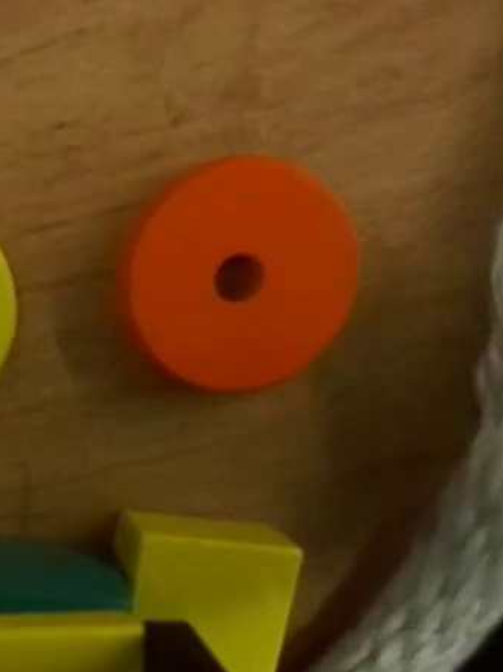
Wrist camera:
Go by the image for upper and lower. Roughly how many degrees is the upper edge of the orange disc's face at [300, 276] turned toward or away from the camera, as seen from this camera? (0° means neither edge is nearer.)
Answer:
Toward by 6 deg.
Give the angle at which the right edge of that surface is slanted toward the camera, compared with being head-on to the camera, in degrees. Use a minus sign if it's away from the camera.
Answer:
-19
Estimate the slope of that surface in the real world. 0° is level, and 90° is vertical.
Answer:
1 deg.
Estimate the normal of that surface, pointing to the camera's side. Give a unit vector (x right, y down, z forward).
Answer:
x=0.29, y=0.14, z=-0.95
